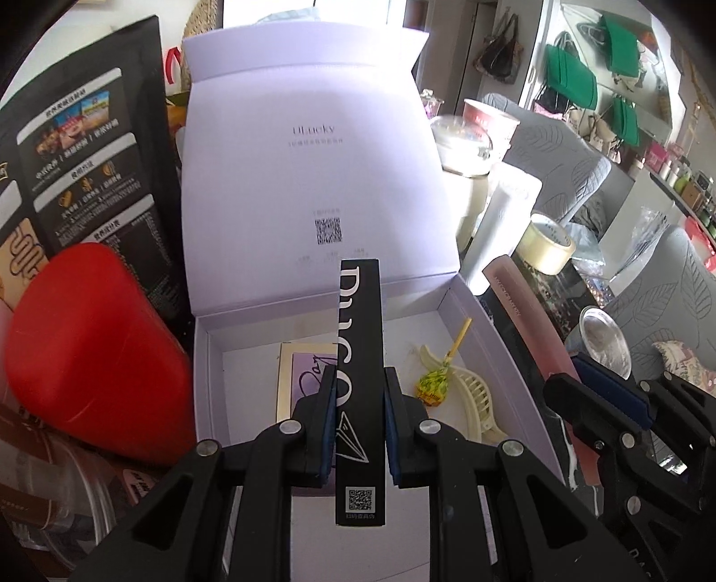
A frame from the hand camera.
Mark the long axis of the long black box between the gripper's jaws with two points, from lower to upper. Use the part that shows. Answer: (358, 526) and (362, 259)
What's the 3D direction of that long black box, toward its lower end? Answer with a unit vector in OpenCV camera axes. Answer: (-0.02, 0.84, -0.55)
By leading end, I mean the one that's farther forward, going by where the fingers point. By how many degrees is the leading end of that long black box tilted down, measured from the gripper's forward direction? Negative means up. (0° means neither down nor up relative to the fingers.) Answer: -44
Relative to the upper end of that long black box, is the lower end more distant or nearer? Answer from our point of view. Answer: nearer
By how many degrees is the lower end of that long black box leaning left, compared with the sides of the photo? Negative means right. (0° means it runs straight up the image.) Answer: 1
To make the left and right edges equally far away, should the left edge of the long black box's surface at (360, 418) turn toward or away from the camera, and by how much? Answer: 0°
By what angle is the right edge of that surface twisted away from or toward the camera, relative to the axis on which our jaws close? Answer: toward by 1°
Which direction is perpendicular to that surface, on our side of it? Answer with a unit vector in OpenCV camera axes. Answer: (0.00, -0.55, -0.84)
